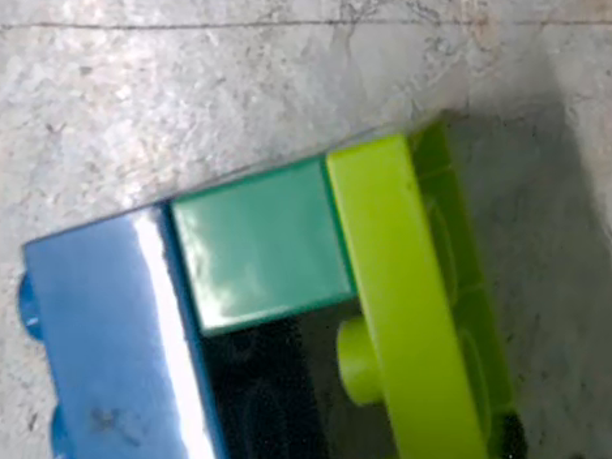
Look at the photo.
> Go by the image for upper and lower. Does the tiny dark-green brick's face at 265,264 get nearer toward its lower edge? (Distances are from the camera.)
No.
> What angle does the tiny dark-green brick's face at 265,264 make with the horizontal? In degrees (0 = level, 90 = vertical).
4 deg.
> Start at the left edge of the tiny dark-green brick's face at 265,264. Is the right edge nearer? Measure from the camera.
Yes.
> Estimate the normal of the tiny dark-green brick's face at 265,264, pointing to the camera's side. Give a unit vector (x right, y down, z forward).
(-0.31, 0.24, -0.92)
